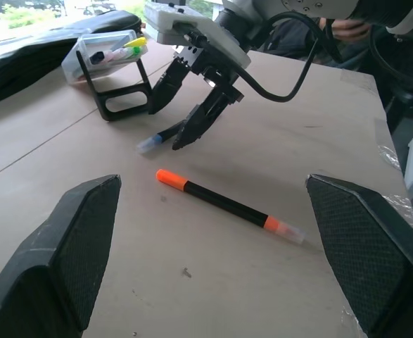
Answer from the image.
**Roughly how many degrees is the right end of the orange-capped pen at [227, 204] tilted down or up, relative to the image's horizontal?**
down by 24 degrees

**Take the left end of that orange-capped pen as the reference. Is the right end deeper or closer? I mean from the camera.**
closer

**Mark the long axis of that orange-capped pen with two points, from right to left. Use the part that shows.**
[304, 238] and [156, 173]

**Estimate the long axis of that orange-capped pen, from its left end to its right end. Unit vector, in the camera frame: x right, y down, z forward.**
x=0.89, y=0.36, z=-0.28

